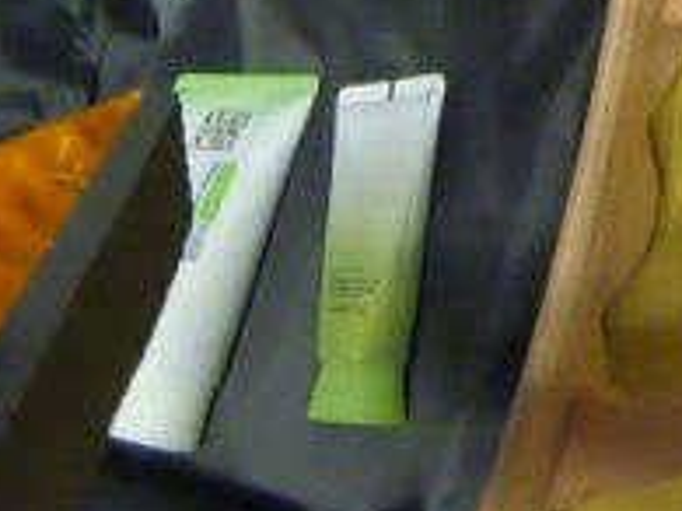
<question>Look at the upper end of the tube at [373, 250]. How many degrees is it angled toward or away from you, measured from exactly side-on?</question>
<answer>0 degrees.</answer>
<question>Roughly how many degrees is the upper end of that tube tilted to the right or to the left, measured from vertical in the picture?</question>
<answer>To the right by 6 degrees.</answer>
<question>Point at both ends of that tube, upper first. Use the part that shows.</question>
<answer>[392, 71] and [355, 425]</answer>
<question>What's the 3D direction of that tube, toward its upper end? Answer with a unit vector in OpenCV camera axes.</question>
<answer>x=0.10, y=-1.00, z=-0.01</answer>
